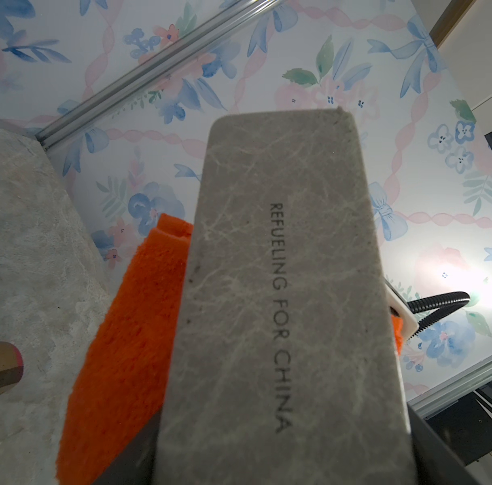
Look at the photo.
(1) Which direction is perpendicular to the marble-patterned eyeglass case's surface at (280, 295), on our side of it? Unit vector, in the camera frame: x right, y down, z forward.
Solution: [-0.16, -0.47, -0.87]
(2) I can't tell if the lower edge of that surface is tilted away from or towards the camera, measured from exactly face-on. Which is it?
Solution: Towards
